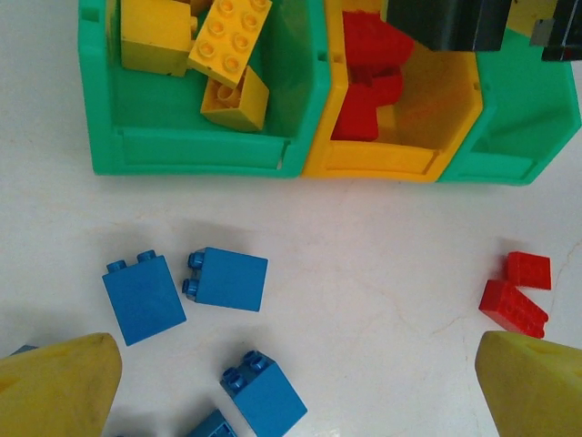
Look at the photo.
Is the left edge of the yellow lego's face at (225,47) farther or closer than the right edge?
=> closer
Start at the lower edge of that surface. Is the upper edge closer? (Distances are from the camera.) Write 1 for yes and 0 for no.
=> 0
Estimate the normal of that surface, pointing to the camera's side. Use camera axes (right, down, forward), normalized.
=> [0.38, -0.09, -0.92]
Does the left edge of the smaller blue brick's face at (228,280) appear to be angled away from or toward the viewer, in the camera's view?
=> toward the viewer
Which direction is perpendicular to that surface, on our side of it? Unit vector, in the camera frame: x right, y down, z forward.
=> [0.41, -0.13, -0.90]
